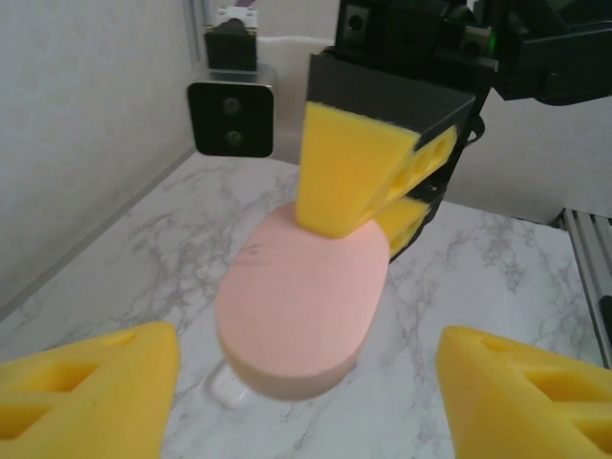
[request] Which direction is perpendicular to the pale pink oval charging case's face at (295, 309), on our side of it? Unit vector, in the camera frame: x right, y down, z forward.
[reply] (0.05, -0.66, -0.75)
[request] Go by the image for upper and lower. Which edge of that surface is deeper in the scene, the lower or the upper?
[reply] Upper.
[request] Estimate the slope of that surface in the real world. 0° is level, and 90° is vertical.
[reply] 7°.
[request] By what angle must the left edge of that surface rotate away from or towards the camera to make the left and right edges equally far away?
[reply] Turn it 2° away from the camera.
